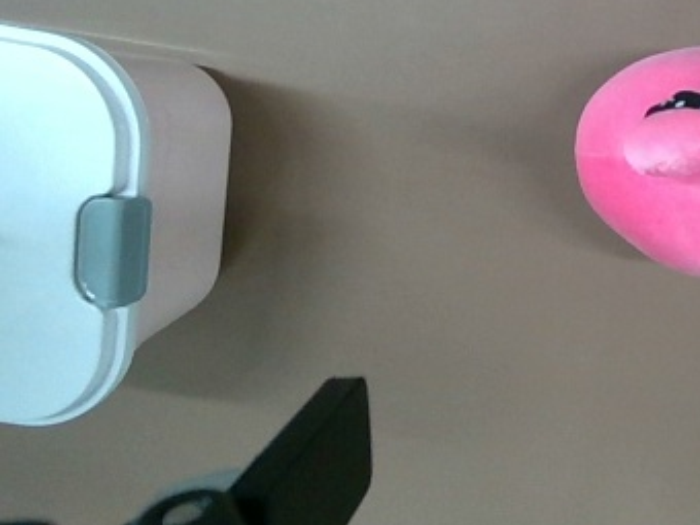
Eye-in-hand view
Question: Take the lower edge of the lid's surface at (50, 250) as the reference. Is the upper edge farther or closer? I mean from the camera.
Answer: closer

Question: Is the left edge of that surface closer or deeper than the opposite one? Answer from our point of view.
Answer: deeper

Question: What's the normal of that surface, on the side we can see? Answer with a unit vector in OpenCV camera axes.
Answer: x=-0.38, y=0.26, z=-0.89

